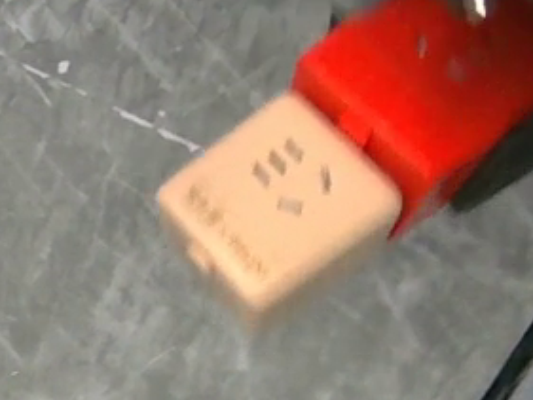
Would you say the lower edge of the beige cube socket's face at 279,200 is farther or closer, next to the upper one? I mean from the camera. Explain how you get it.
Normal (right, down, forward): [0.01, -0.34, -0.94]
Result: closer

